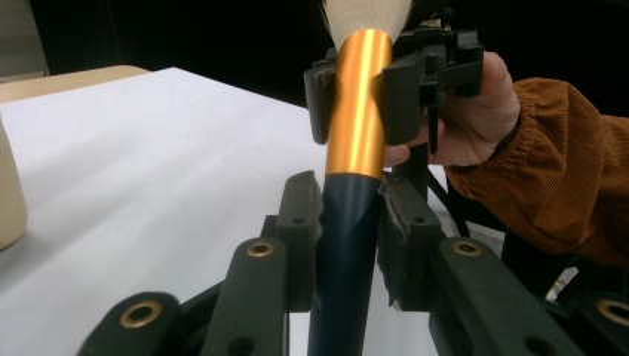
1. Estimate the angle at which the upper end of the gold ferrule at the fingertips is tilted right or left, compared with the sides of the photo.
right by 5 deg
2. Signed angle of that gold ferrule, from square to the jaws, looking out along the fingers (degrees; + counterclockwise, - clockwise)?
-8
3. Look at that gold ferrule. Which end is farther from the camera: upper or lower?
upper
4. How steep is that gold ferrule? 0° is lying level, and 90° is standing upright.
43 deg
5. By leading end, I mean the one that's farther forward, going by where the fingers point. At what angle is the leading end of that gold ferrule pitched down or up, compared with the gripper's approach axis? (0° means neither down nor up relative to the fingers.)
up by 55 deg
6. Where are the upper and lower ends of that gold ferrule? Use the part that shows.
(364, 30) and (351, 176)
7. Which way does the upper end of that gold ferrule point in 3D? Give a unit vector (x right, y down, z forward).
x=0.12, y=-0.95, z=0.30
